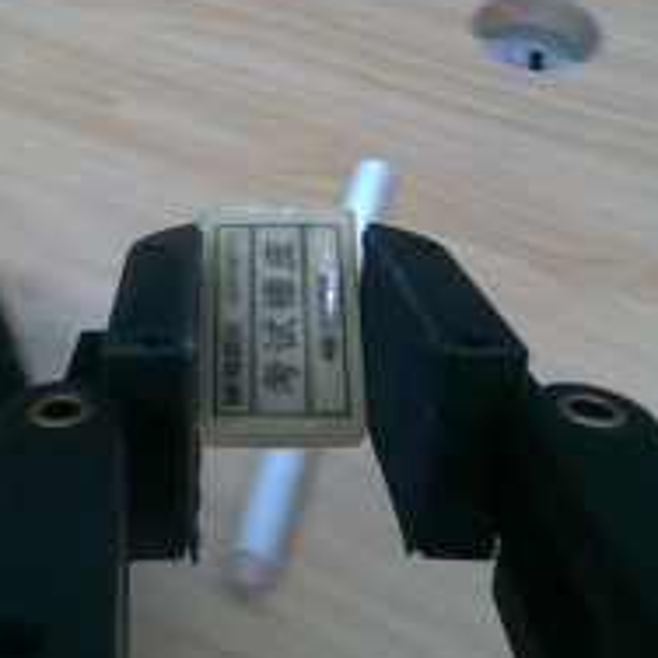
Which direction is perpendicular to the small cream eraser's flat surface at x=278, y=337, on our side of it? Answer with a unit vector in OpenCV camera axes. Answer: [0.14, -0.32, -0.94]
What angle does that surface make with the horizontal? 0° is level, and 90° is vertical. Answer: 11 degrees.
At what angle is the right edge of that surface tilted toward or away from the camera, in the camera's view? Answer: 5 degrees away.
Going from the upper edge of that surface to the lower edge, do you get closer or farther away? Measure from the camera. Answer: Closer.
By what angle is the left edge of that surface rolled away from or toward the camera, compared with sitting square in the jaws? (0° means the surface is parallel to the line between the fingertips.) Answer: 1 degree away.
